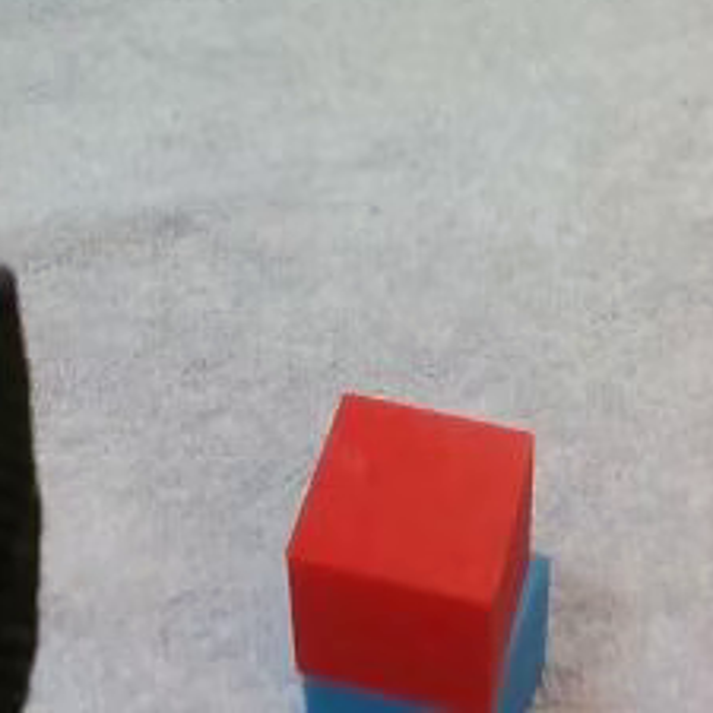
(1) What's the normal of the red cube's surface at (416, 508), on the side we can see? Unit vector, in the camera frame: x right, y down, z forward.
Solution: [-0.02, -0.66, -0.75]
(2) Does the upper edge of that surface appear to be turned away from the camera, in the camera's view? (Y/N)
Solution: Y
